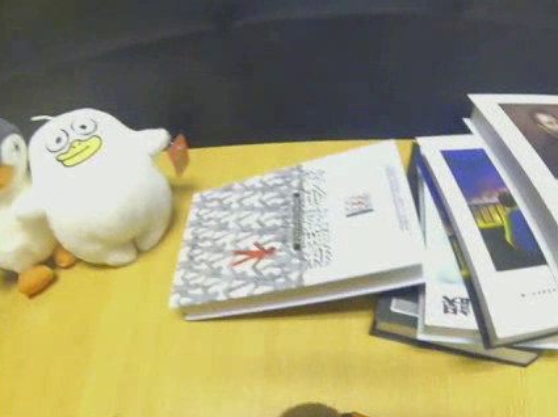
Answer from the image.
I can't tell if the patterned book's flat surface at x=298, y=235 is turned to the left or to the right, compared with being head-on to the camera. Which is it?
Left
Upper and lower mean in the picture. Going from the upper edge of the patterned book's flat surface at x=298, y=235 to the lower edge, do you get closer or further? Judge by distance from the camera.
Closer
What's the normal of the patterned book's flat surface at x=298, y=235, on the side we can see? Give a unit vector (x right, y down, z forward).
(-0.40, -0.65, -0.65)
